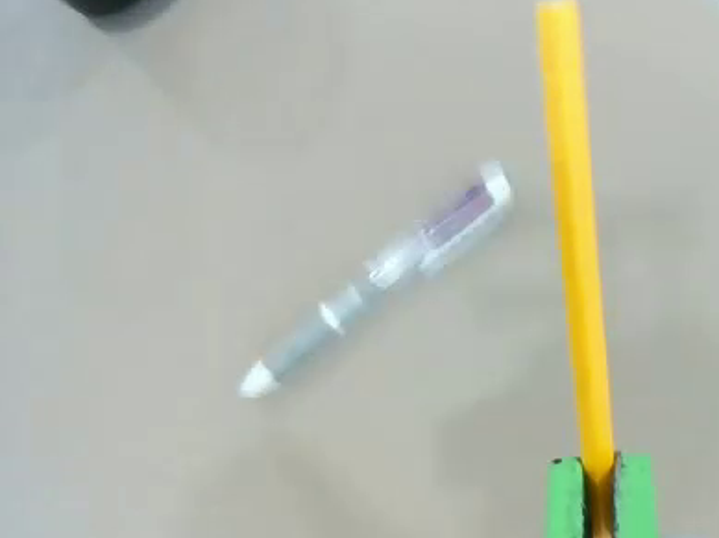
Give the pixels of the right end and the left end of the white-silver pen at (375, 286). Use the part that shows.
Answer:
(514, 185) and (240, 393)
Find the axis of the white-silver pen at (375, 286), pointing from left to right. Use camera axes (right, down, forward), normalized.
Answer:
[0.80, -0.59, -0.12]
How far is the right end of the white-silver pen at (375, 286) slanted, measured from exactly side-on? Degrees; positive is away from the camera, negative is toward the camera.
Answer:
-7
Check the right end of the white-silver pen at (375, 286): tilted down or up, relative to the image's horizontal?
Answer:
Up.
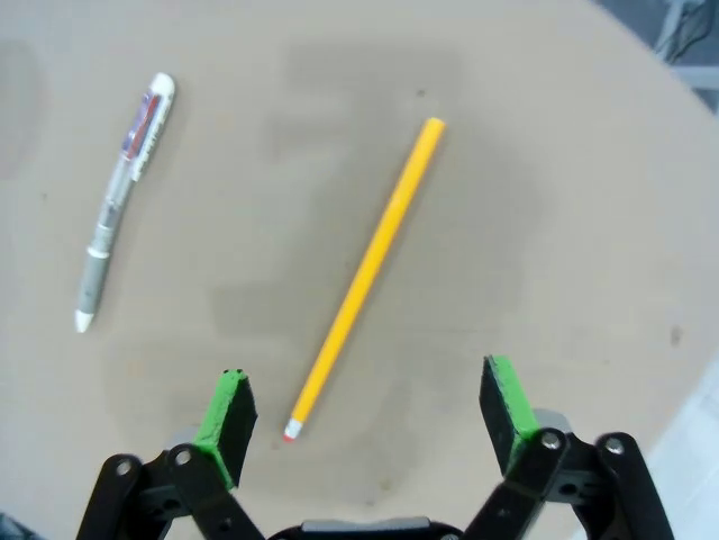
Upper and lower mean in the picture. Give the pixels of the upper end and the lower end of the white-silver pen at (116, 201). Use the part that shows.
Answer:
(169, 75) and (80, 332)
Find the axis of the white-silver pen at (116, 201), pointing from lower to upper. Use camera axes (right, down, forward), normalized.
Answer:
[0.49, -0.84, -0.23]
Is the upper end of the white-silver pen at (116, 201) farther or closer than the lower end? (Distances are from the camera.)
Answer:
Closer.
